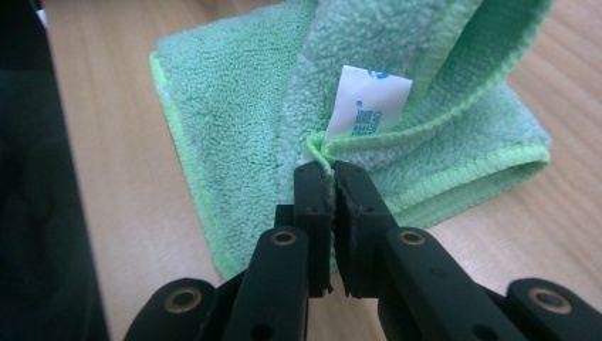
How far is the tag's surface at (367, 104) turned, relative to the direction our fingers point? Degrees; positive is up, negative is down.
-8
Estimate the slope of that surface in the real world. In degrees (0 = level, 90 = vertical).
51°
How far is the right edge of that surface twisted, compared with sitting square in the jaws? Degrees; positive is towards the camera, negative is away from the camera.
-4
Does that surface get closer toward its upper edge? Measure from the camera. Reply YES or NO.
YES
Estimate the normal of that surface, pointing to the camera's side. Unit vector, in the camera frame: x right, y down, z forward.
[0.07, 0.44, -0.90]
